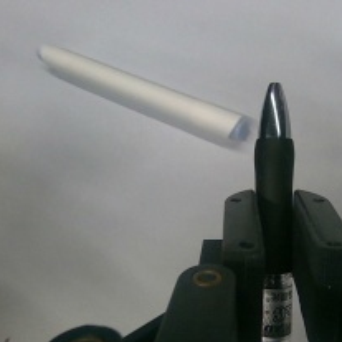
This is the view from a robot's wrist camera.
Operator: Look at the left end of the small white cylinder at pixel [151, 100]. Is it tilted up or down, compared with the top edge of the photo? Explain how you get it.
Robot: Ends: left [37, 55]; right [247, 138]
Result: up
